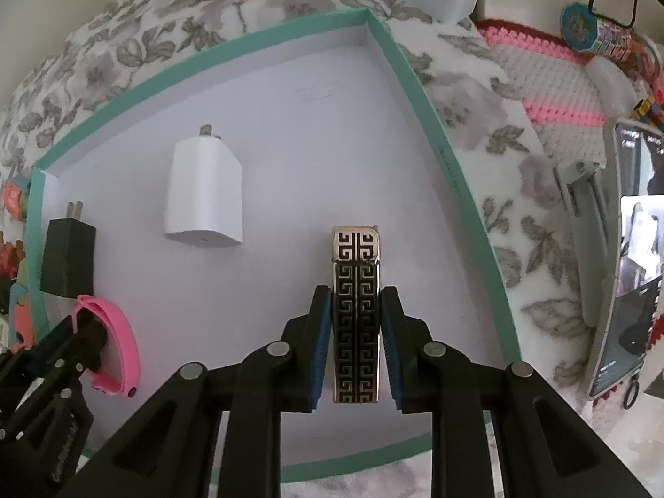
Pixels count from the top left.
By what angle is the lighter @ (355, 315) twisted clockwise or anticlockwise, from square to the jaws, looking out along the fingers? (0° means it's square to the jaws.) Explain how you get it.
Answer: Ends: upper (356, 226); lower (354, 403)
Axis, lower to upper (right, down, forward): (0.02, -1.00, 0.07)
Fingers: (0.07, -0.36, 0.93)
Result: 1° clockwise.
